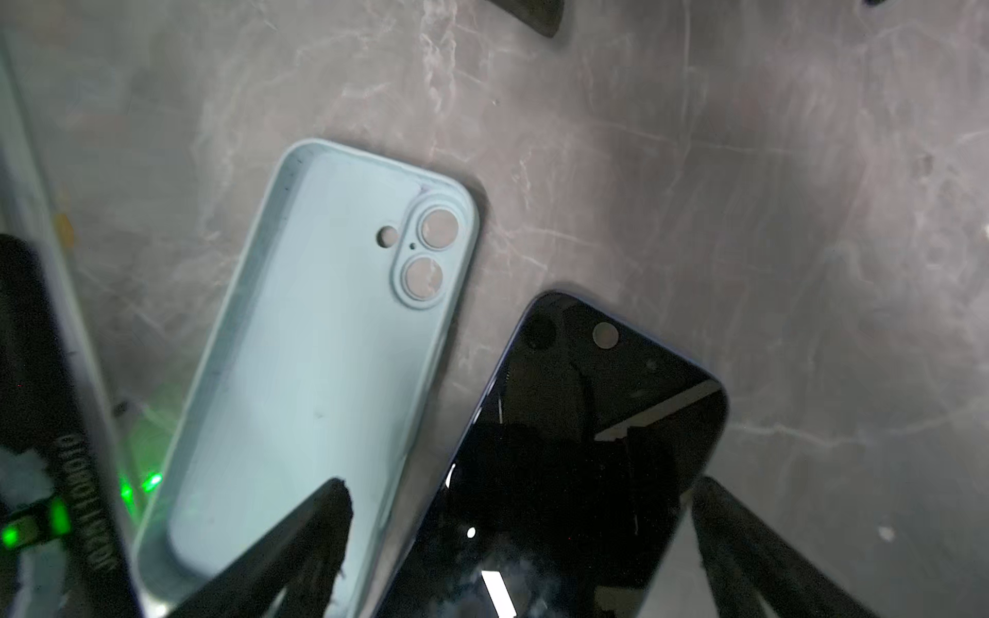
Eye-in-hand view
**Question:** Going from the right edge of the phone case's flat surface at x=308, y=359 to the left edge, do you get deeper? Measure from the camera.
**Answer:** Yes

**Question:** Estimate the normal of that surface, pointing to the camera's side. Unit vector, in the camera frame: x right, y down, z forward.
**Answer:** [-0.08, -0.07, -0.99]

